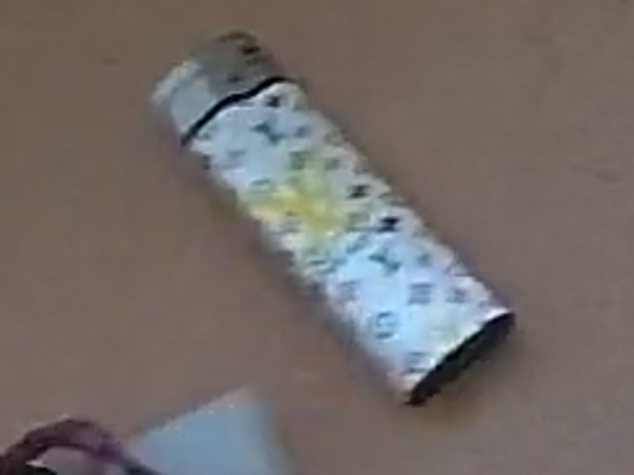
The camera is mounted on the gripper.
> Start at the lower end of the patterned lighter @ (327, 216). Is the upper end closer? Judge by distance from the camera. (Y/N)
N
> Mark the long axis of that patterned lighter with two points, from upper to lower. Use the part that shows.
(189, 56) and (469, 372)
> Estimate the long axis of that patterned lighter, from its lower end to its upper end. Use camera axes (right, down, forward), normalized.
[-0.57, -0.64, 0.51]
